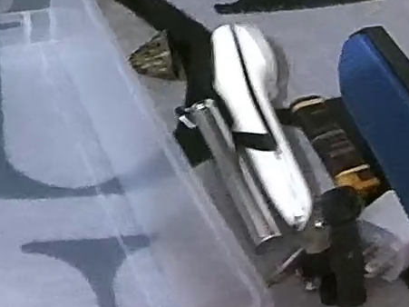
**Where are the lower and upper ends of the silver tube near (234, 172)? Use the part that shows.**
(269, 243) and (198, 101)

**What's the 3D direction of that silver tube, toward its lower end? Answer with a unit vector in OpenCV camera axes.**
[0.36, 0.78, -0.50]

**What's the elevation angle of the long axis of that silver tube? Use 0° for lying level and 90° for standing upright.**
2°

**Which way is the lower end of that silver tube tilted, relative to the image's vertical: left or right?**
Right

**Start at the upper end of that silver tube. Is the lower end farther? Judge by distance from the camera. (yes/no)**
No

